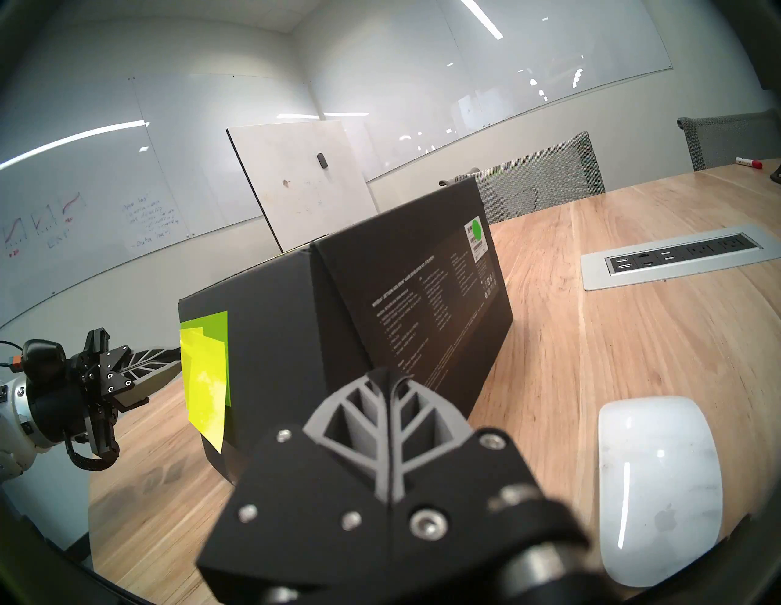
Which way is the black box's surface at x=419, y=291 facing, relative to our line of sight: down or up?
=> Up
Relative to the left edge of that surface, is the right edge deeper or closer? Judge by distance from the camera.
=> Deeper
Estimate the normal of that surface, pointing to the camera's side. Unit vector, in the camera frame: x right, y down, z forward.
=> x=0.77, y=-0.11, z=-0.63
